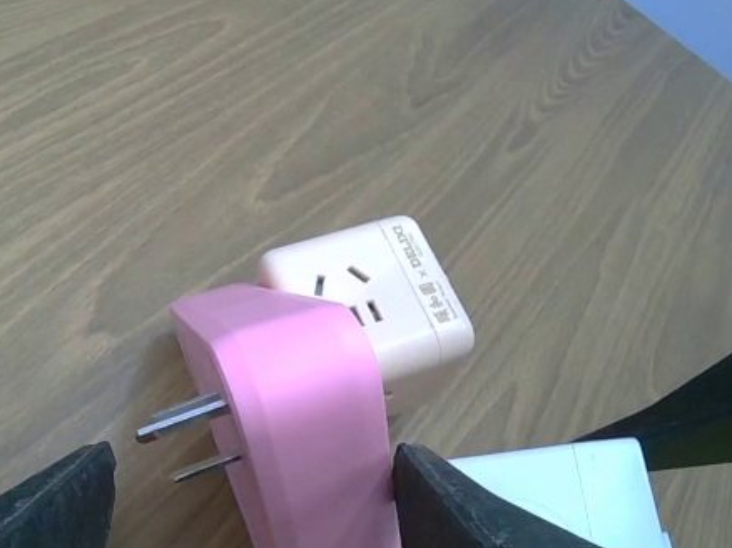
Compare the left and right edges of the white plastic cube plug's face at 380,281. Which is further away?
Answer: the right edge
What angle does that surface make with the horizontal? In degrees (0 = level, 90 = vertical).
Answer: 10°
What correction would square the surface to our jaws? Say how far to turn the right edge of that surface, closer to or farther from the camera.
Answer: turn it closer to the camera by 9°
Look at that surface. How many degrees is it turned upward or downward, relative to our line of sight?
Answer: upward by 34°
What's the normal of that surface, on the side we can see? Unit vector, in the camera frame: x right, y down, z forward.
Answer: [0.27, -0.55, -0.79]
